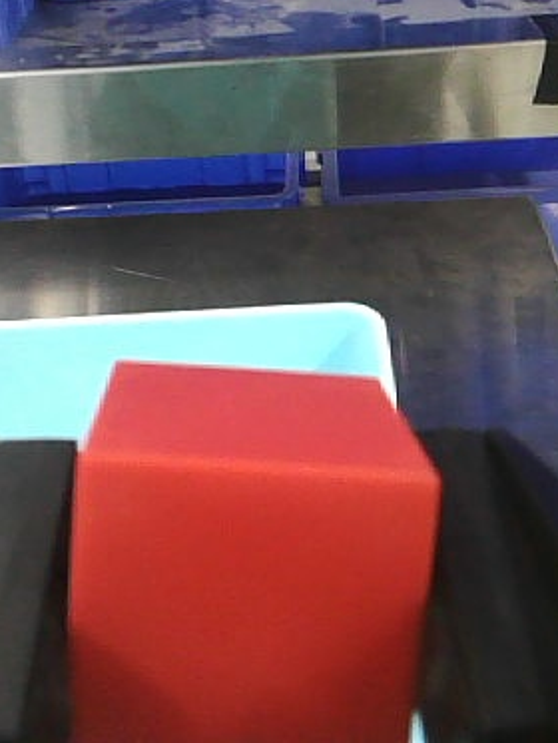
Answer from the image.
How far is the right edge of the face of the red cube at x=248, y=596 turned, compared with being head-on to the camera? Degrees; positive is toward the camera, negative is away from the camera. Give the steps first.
Normal (right, down, forward): [0.08, 0.38, -0.92]
Result: -3
